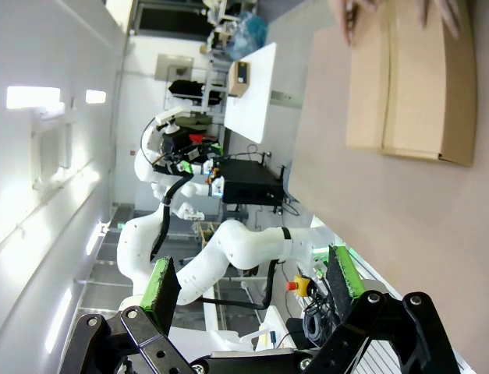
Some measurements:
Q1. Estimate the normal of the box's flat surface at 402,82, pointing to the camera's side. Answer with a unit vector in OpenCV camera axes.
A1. [-0.97, -0.07, -0.22]

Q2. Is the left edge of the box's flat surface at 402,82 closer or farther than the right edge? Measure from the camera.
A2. Farther.

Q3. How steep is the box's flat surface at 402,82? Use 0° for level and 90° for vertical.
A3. 4°.

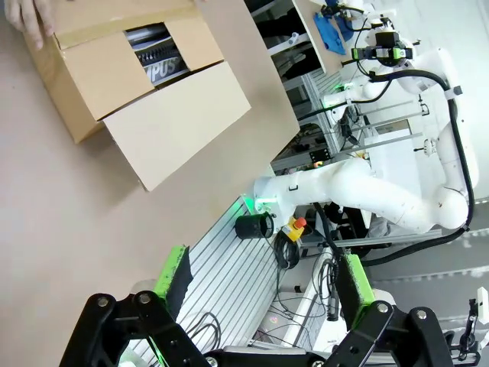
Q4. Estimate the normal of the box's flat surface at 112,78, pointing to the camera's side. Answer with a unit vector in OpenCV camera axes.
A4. [0.77, -0.18, -0.61]

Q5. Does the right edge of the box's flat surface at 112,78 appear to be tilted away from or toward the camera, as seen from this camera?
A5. Away.

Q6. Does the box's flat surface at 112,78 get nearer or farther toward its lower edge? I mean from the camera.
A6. Nearer.

